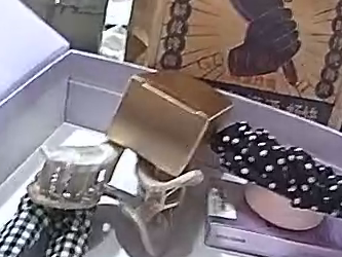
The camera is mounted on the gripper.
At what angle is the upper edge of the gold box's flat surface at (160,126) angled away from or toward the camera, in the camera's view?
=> 10° toward
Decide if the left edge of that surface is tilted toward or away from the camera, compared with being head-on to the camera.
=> away
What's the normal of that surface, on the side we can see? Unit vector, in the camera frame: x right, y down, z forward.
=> [-0.22, 0.18, -0.96]
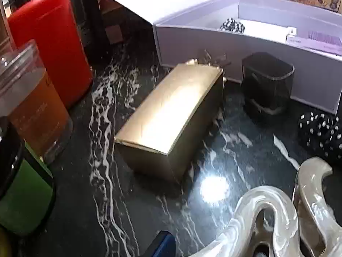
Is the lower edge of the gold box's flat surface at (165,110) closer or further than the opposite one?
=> closer
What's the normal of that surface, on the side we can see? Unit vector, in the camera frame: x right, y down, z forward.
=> [-0.18, -0.70, -0.69]
